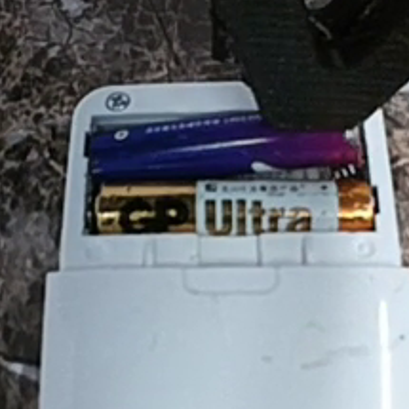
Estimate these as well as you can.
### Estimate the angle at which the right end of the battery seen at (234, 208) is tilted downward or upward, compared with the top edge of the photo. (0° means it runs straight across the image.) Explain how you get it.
Ends: right (374, 207); left (94, 212)
Result: up by 1°

